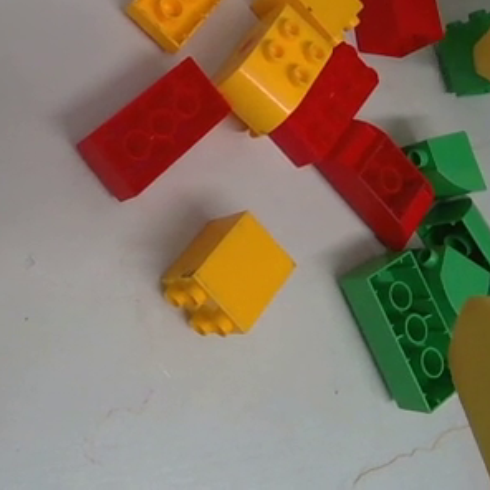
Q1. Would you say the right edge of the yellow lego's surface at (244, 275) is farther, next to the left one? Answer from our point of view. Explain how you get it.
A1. Normal (right, down, forward): (0.50, -0.10, -0.86)
Result: Yes.

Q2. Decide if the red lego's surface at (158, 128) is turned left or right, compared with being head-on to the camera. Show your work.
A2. Normal (right, down, forward): (0.53, -0.07, -0.84)
Result: Right.

